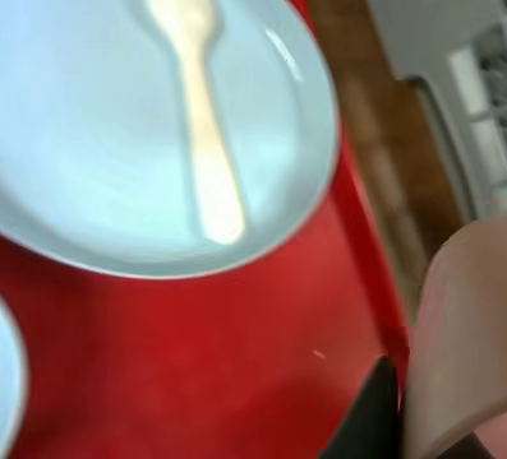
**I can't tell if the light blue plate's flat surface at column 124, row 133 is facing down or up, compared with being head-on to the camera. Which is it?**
Up

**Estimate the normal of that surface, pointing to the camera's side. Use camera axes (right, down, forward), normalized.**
x=0.33, y=-0.11, z=-0.94

